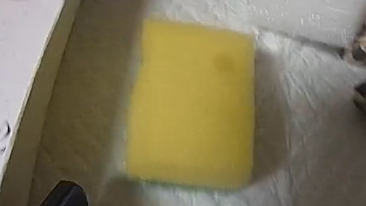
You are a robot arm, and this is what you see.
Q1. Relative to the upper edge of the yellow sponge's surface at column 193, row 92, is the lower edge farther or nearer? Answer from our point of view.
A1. nearer

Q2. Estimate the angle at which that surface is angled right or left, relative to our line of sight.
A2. right by 11 degrees

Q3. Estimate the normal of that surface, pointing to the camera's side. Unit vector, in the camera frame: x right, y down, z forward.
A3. [0.15, -0.38, -0.91]

